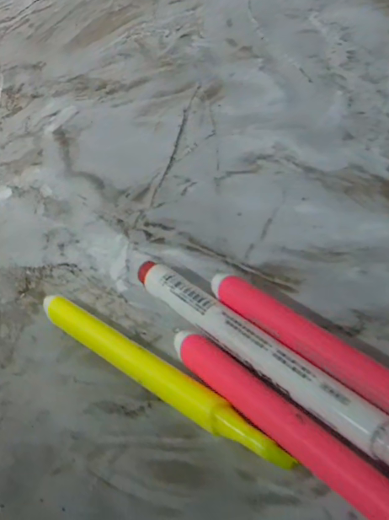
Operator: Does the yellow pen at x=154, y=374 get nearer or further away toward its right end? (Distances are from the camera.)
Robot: nearer
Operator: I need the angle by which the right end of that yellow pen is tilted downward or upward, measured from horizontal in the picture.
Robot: 34° downward
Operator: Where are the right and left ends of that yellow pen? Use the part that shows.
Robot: x=294, y=467 and x=45, y=302
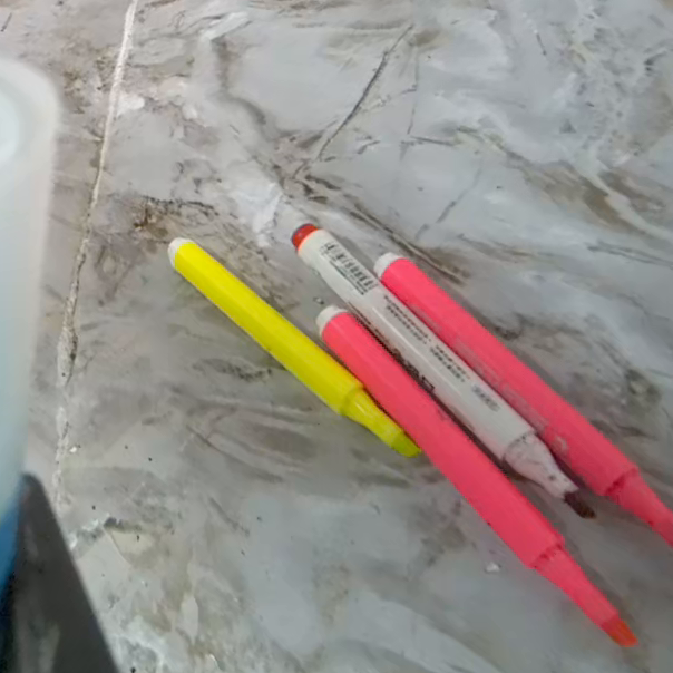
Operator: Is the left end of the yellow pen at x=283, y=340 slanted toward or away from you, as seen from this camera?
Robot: away from me
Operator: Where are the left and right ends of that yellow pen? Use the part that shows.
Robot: x=171, y=243 and x=416, y=456
